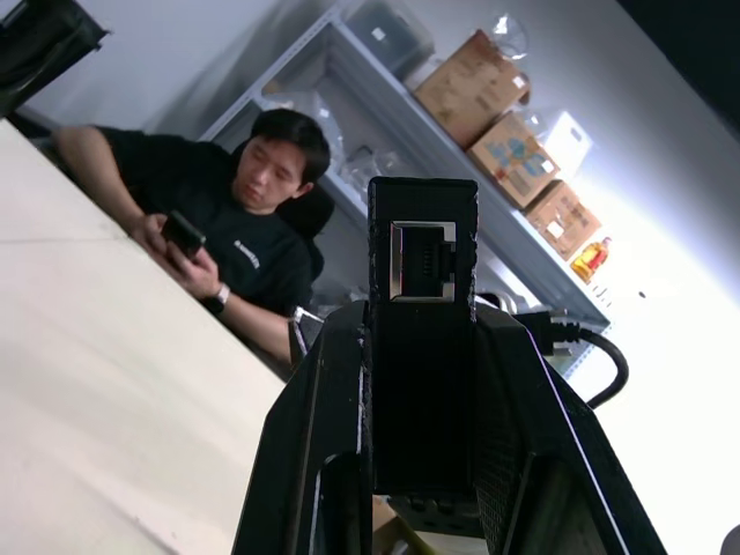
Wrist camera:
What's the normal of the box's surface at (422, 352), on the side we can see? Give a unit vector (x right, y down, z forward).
x=-0.05, y=-0.07, z=-1.00
